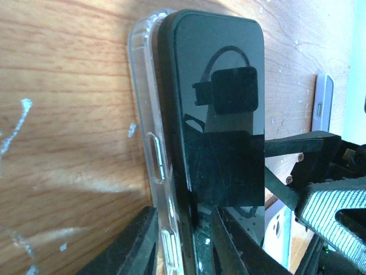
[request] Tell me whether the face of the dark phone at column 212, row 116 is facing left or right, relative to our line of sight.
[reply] Right.
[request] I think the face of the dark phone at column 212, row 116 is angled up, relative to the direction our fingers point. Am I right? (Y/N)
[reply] Y
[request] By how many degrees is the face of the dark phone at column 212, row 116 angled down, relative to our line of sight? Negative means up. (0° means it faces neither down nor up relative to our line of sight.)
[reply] 4
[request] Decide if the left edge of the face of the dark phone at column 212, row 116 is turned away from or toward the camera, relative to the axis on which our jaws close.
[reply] Toward the camera.
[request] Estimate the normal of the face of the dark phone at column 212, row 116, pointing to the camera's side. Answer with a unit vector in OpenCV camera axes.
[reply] (0.66, 0.11, -0.74)
